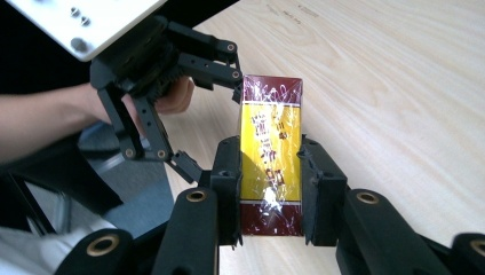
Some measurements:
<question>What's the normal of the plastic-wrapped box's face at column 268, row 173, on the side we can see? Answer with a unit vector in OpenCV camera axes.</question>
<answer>x=0.03, y=-0.21, z=-0.98</answer>
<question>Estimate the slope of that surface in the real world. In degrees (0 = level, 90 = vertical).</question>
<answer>30 degrees</answer>
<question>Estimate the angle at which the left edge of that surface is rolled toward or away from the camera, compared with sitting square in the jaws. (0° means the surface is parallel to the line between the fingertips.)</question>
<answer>1 degree toward the camera</answer>
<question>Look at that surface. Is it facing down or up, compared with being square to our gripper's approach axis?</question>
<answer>up</answer>
